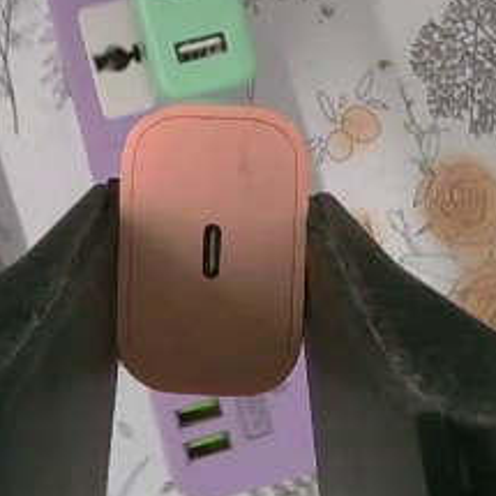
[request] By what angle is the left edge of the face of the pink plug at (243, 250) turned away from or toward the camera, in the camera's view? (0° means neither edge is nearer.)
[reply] 3° toward the camera
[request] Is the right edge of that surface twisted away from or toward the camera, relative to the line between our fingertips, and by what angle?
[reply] 2° away from the camera
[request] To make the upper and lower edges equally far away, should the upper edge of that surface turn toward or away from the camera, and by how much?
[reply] Turn it 16° away from the camera
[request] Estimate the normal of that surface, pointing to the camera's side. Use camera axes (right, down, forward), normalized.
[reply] [0.06, 0.27, -0.96]
